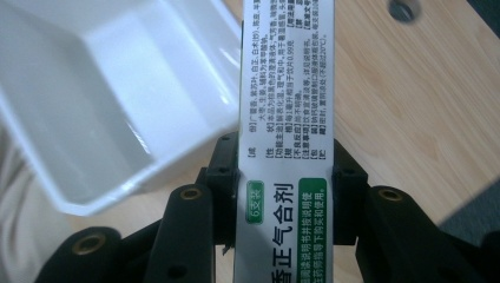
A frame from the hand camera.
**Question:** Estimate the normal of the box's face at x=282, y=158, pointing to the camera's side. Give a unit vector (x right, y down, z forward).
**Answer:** [0.00, -0.10, -0.99]

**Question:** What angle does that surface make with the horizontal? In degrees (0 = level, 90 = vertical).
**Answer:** 4 deg

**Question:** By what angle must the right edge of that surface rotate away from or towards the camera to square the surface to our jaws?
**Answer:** 0 deg

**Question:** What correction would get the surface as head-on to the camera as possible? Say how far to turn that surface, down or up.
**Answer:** Turn it 2 deg down

